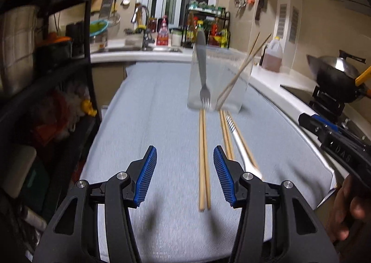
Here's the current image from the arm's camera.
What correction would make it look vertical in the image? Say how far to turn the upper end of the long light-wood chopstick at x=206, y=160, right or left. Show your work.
Ends: upper x=202, y=109; lower x=208, y=209
Result: Turn it 3° right

